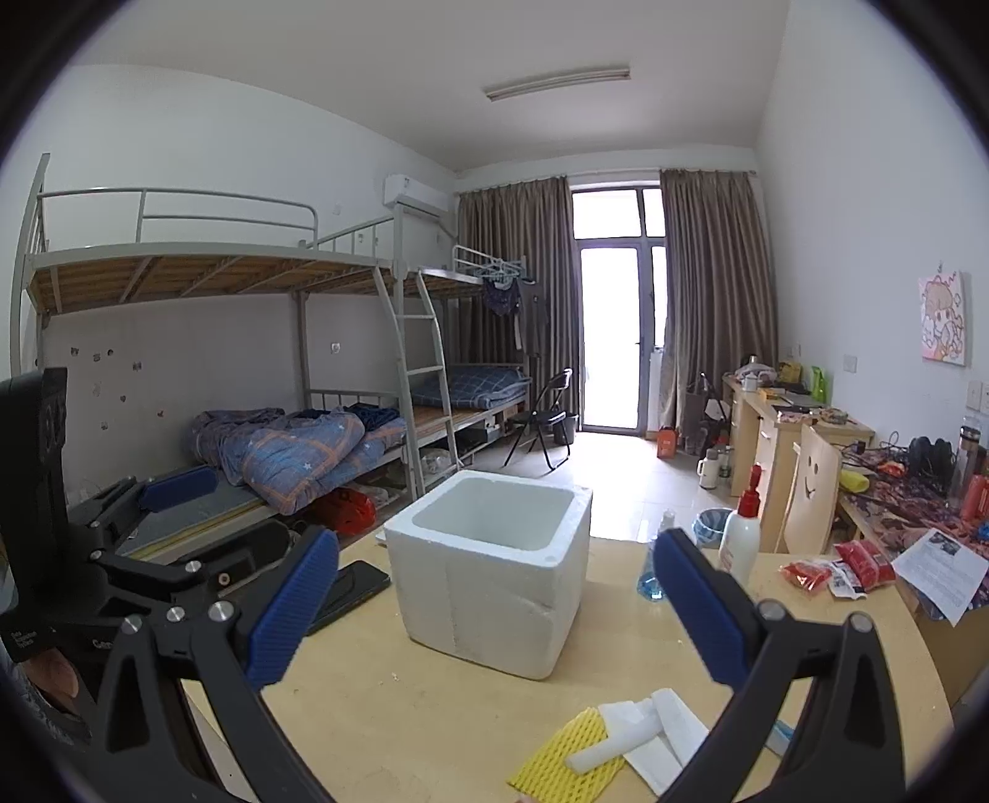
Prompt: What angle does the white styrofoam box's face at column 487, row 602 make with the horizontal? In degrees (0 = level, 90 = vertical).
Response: 89°

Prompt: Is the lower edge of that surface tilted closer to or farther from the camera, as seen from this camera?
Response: farther from the camera

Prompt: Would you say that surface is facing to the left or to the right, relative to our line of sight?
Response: to the left

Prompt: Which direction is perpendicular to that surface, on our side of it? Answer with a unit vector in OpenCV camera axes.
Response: x=-0.38, y=0.18, z=-0.90

